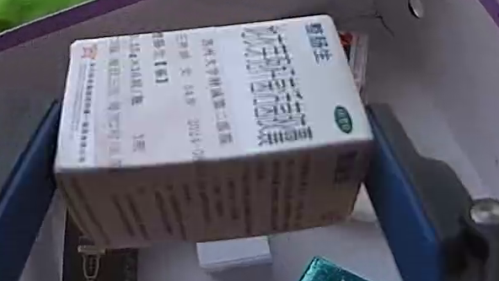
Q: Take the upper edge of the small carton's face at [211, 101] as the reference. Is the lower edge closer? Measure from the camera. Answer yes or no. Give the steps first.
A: Normal (right, down, forward): (0.00, -0.58, -0.82)
Result: Yes.
